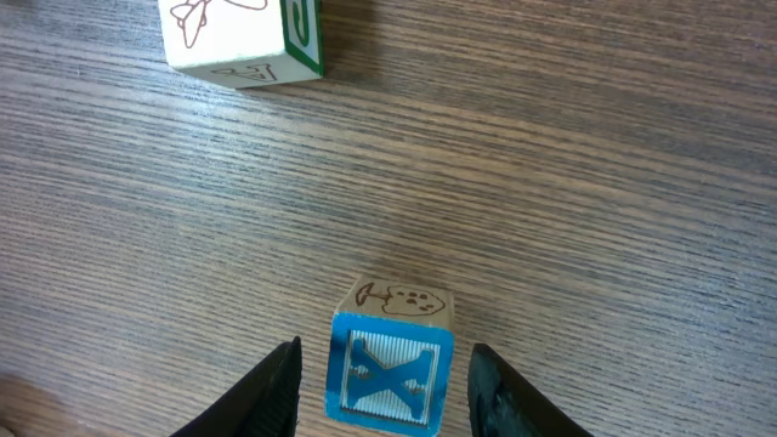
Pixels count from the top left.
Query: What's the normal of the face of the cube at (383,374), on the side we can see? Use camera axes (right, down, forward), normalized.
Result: [-0.14, 0.10, -0.99]
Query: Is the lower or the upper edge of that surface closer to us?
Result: upper
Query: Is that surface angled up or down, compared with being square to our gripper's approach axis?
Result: up
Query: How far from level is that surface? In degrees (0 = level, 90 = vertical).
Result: 2°
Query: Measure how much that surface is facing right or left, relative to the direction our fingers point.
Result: 8° left
